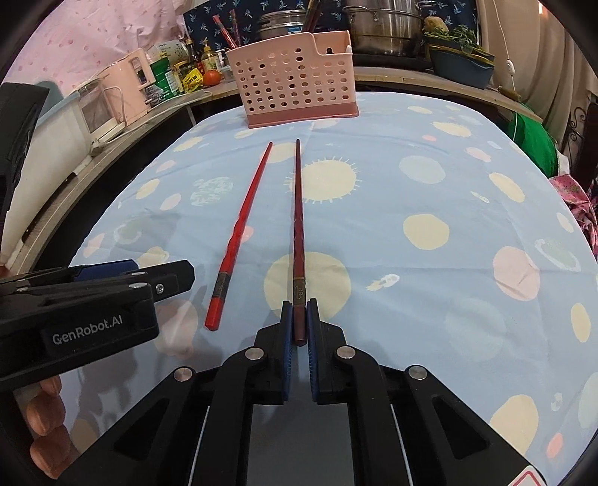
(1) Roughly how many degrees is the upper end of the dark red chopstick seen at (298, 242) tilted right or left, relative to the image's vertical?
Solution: left by 1°
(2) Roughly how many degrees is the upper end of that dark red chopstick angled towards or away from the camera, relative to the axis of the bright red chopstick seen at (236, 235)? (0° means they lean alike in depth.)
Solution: away by 1°
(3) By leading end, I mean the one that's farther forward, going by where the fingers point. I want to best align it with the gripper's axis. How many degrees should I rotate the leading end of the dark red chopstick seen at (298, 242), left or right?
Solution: turn it right by 1°
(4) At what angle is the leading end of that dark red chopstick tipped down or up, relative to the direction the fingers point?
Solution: up by 36°
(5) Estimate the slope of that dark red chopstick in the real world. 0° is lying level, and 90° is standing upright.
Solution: 0°
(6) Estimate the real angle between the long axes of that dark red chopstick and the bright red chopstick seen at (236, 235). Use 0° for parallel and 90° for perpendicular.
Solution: 5°
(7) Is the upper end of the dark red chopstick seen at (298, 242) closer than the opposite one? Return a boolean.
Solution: false
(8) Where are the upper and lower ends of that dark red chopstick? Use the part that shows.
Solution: (297, 139) and (300, 345)
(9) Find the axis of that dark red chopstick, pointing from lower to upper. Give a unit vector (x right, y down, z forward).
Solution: [-0.01, -0.75, 0.66]
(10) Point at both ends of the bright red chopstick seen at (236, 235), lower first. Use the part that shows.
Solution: (210, 330) and (271, 142)
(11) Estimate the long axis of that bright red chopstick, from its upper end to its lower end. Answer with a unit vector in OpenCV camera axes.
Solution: [-0.07, 0.76, -0.65]
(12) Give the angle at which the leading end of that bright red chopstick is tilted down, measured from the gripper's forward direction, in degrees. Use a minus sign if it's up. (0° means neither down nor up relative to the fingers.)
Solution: -36
